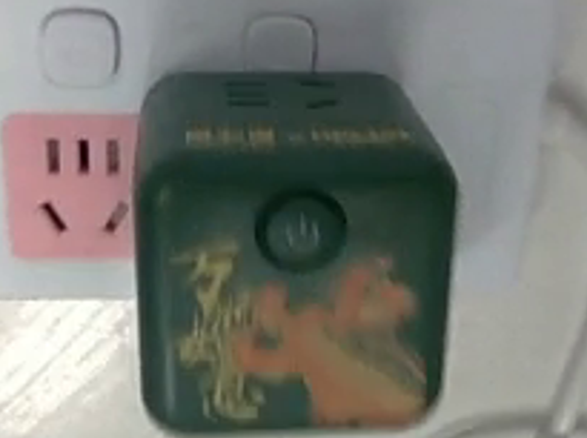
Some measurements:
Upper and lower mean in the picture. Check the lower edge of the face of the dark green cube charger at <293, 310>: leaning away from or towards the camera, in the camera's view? away from the camera
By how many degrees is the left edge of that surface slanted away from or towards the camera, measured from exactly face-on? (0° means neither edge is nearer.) 6 degrees towards the camera
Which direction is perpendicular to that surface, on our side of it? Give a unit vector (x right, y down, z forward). (0.09, 0.38, -0.92)
